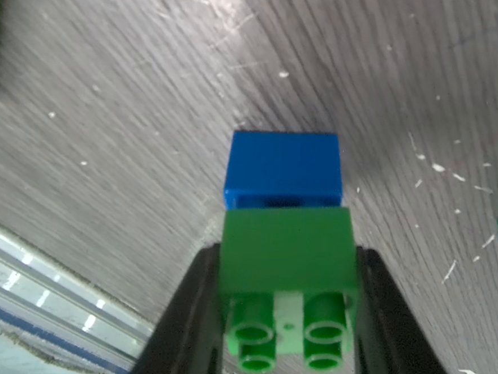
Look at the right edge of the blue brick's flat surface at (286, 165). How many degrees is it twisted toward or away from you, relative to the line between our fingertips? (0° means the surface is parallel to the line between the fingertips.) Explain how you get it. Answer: Normal (right, down, forward): [-0.06, -0.47, -0.88]
Line between the fingertips: [0.99, 0.03, -0.12]
Result: Away from me by 2°
